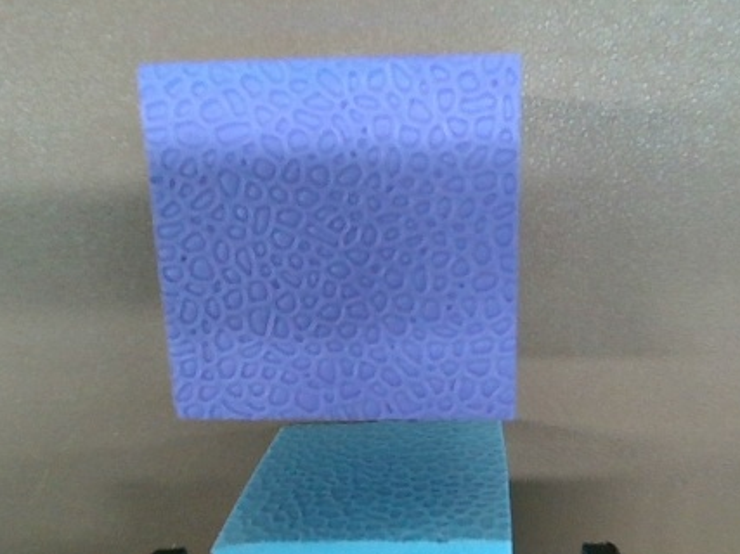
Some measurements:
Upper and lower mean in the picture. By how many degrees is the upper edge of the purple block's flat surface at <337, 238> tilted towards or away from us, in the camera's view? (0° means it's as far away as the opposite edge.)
Towards by 6 deg
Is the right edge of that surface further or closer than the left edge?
Closer
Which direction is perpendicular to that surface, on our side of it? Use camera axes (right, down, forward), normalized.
(-0.14, 0.16, -0.98)
